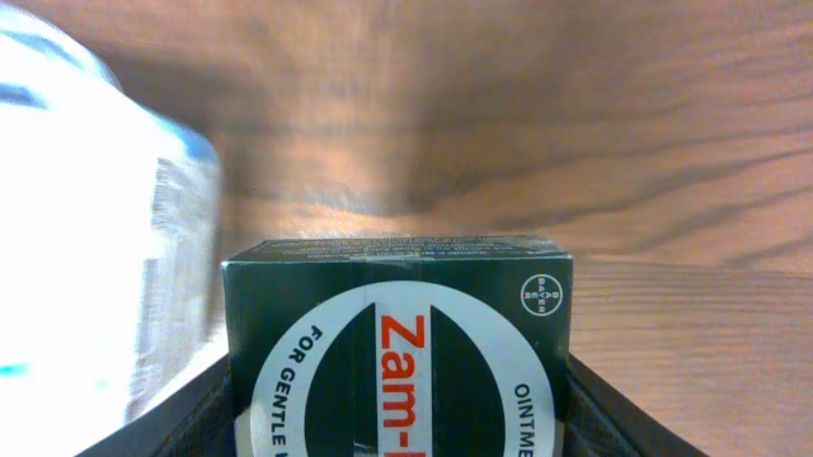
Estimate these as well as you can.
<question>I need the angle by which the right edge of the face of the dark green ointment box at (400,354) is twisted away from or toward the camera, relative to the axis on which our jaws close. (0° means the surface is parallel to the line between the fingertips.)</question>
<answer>Away from the camera by 1°</answer>
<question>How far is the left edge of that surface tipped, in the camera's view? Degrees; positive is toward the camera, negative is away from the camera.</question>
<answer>0</answer>
